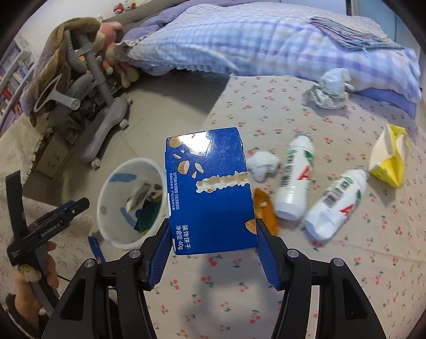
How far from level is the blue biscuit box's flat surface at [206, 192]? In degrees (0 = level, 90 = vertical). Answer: 15°
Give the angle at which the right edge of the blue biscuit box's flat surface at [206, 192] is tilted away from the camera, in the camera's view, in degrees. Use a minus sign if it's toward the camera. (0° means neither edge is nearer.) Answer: -8
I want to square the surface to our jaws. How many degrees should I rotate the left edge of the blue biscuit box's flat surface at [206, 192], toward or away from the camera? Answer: turn it 5° toward the camera
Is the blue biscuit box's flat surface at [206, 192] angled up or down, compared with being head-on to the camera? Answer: up
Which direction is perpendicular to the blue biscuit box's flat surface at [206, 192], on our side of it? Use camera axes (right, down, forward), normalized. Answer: x=-0.09, y=-0.32, z=-0.94
